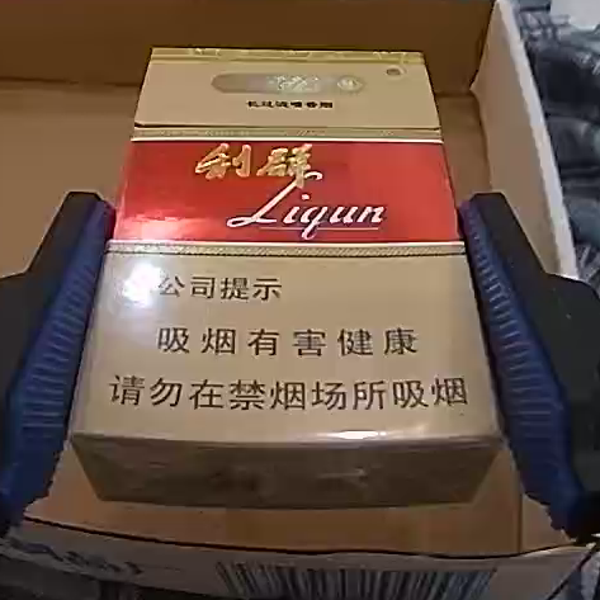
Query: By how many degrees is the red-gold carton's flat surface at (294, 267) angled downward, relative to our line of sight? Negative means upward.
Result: -38
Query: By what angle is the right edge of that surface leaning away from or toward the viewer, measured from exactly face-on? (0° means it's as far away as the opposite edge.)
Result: 2° away from the viewer
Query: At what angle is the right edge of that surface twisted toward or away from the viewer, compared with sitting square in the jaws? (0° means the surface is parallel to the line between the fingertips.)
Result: 1° away from the viewer
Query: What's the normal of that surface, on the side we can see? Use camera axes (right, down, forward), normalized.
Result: x=0.03, y=-0.59, z=-0.81
